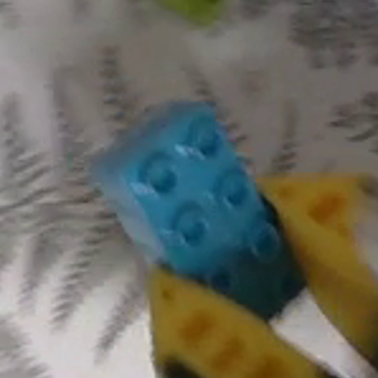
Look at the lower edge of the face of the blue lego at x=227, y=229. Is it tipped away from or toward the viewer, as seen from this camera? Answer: away
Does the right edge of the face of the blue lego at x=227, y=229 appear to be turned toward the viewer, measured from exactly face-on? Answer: no
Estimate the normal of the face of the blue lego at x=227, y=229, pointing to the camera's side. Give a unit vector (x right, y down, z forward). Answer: x=0.48, y=0.10, z=-0.87
